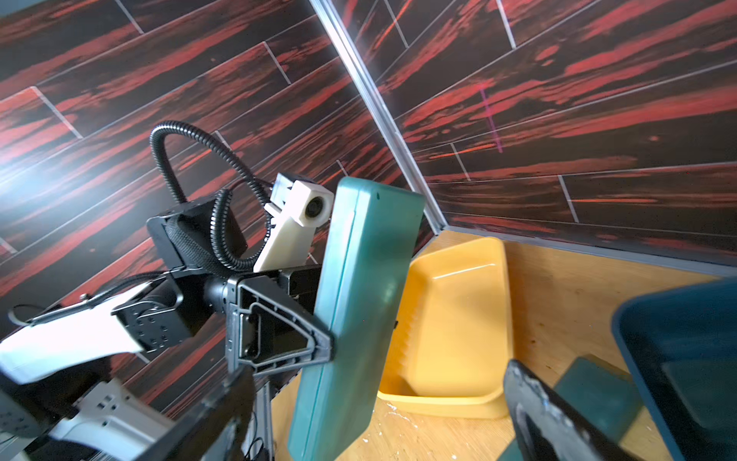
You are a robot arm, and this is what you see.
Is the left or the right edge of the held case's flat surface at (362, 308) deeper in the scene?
Right.
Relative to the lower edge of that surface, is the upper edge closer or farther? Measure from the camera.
Closer.
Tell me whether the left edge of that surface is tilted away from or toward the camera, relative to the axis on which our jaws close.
Toward.
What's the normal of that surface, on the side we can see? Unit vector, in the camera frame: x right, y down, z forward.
[0.68, 0.28, -0.68]
